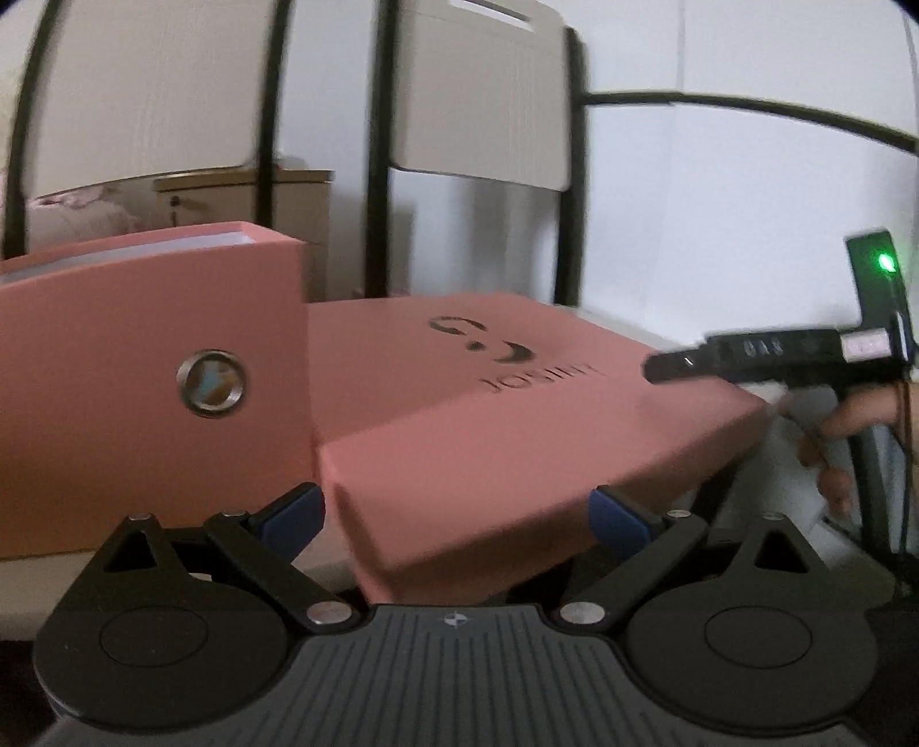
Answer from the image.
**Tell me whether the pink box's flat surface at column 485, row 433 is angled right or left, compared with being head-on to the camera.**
right

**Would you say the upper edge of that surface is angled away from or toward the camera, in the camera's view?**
away

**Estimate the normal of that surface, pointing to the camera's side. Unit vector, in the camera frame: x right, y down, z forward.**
x=0.08, y=-0.93, z=-0.36

